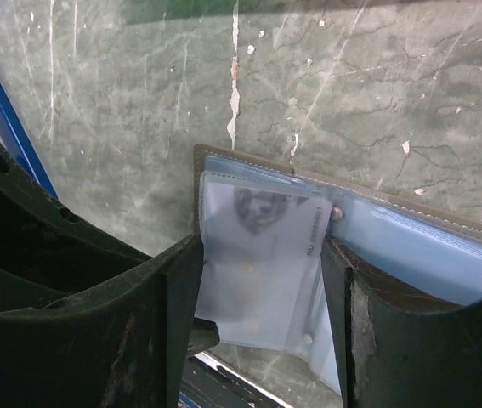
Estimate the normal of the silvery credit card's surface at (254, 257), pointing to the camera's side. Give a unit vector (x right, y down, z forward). x=-0.17, y=0.38, z=-0.91
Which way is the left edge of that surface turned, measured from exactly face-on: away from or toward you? Away from me.
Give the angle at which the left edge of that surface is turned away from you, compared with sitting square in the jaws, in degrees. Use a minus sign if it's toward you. 4
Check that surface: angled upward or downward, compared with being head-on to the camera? Downward.
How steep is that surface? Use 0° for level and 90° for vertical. 29°.
